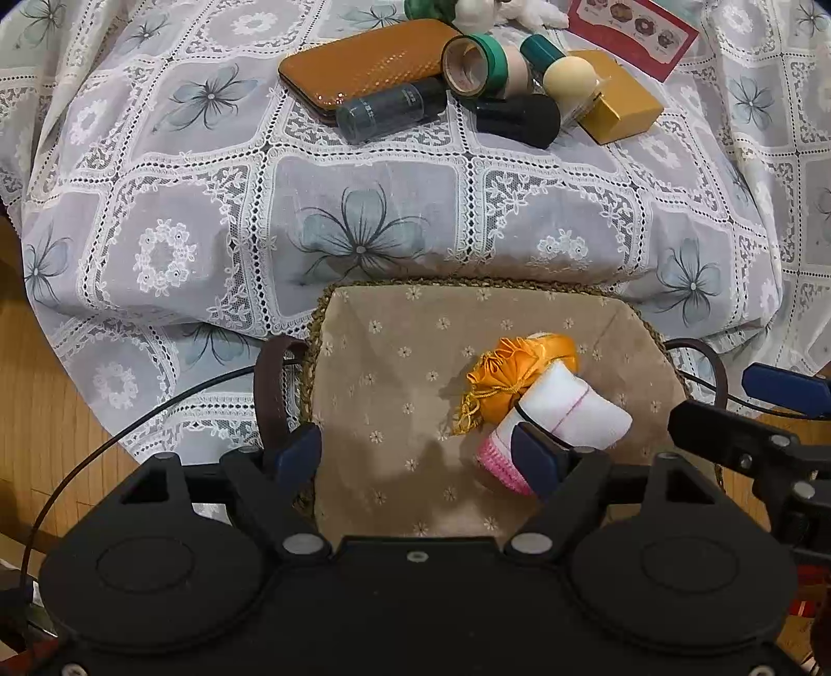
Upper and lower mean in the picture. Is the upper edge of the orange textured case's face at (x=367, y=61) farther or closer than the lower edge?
farther

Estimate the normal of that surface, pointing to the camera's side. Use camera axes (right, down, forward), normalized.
[0.14, -0.26, -0.96]

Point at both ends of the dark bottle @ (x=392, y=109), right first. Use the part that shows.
(x=446, y=92) and (x=339, y=129)

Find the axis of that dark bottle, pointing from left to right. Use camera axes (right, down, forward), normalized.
[0.83, -0.51, 0.23]

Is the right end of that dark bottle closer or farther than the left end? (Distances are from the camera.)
farther

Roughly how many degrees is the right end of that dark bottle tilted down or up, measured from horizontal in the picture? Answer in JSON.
{"direction": "up", "degrees": 19}

